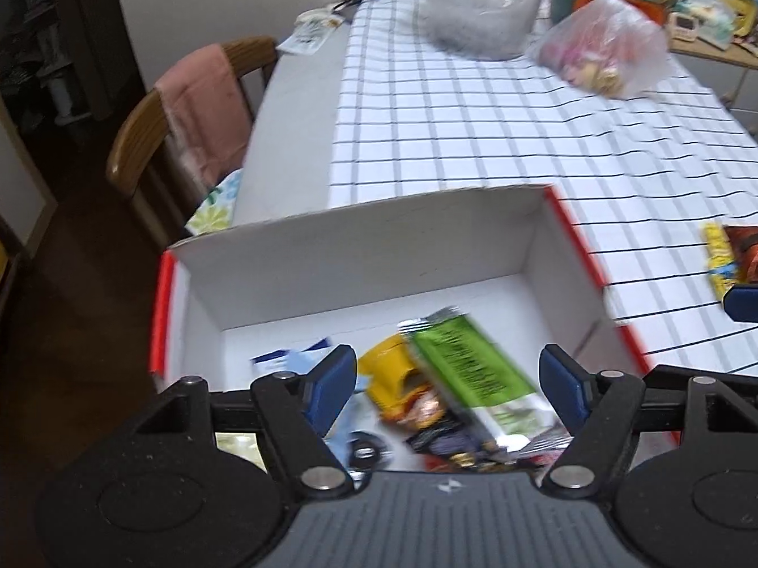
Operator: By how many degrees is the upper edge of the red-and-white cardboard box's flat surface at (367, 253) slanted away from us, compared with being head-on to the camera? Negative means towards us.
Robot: -47
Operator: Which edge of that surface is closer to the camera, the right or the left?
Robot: Left.
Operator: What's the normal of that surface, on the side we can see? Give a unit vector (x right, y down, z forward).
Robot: [0.17, 0.77, -0.62]
